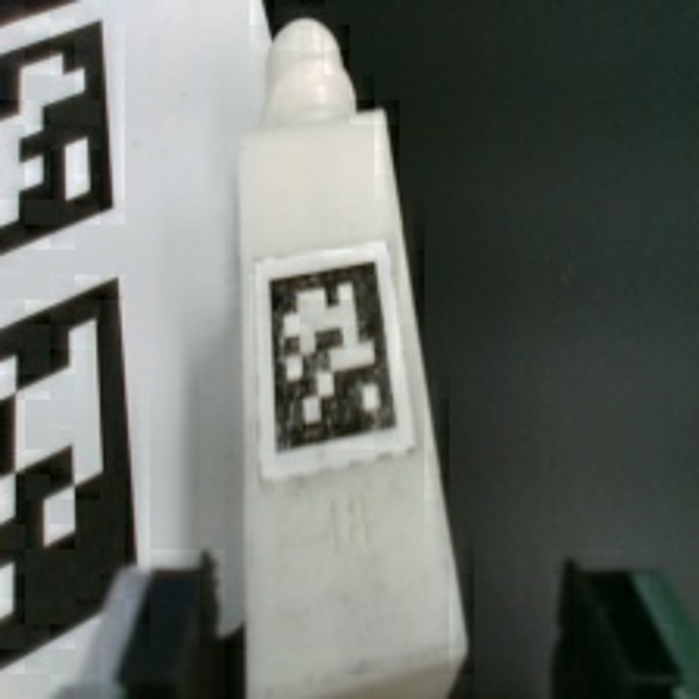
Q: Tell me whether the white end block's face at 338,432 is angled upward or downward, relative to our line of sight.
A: Up.
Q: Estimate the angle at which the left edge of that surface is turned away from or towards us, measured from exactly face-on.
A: 0°.
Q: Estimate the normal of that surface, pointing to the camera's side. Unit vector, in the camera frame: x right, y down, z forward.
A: [0.01, -0.57, -0.82]
